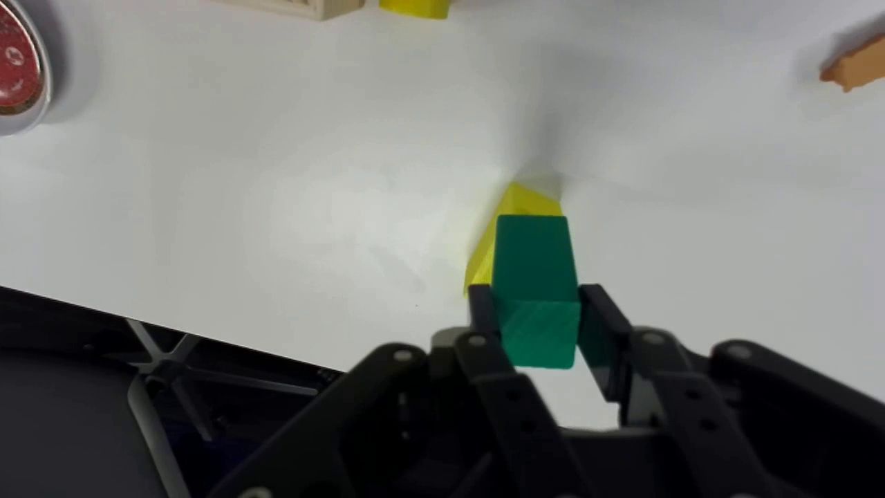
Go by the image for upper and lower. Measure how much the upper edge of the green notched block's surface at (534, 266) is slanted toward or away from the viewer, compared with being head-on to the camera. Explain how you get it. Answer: Normal (right, down, forward): [-0.06, -0.84, -0.53]
Result: Away from the viewer by 56°
